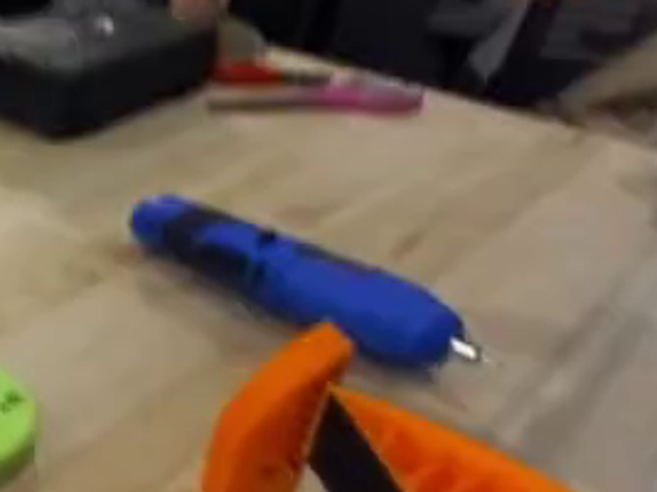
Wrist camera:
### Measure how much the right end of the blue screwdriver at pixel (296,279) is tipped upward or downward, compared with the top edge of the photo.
down by 24 degrees

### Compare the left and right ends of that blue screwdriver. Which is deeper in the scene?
left

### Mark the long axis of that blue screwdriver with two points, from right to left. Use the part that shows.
(479,359) and (134,209)

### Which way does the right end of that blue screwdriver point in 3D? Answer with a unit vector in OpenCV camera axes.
(0.84, 0.39, -0.37)

